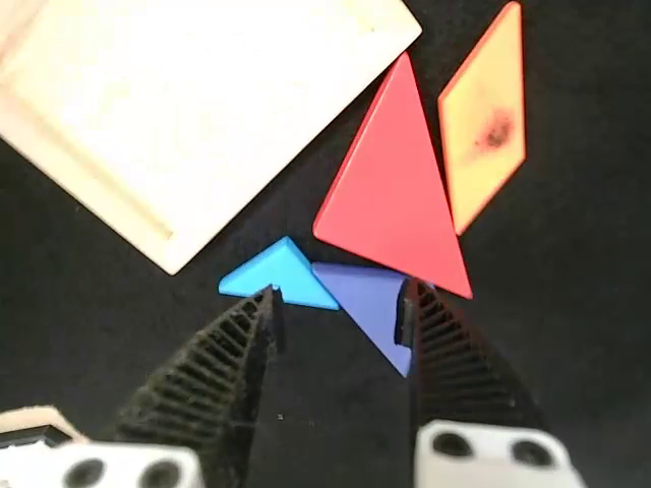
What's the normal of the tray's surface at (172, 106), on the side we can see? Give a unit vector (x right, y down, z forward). [0.01, 0.43, -0.90]
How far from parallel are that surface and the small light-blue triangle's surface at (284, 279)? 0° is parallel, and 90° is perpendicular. 5°
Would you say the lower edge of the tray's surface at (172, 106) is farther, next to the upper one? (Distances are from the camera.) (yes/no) yes
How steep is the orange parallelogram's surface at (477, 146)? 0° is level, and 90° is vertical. 8°
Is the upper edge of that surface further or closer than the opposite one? closer
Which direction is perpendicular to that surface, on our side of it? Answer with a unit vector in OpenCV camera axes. [-0.11, 0.49, -0.86]
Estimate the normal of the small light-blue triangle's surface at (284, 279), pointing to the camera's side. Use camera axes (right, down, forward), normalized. [0.02, 0.50, -0.87]
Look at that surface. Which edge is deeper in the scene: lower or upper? lower
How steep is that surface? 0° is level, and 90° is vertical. 3°
